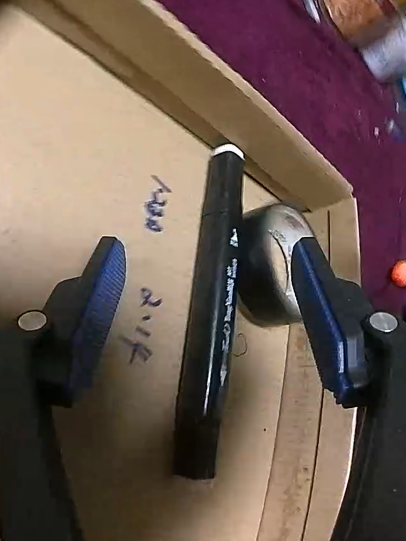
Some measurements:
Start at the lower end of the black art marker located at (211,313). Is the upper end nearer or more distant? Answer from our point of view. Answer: more distant
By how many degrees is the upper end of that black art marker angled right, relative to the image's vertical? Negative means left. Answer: 6
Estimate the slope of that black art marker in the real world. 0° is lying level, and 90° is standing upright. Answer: 0°
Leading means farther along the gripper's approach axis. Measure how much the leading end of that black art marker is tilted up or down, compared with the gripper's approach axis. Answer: up by 40°
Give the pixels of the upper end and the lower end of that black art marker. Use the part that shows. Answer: (227,144) and (192,479)
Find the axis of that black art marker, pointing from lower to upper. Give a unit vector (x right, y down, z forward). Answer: x=0.11, y=-0.95, z=0.28
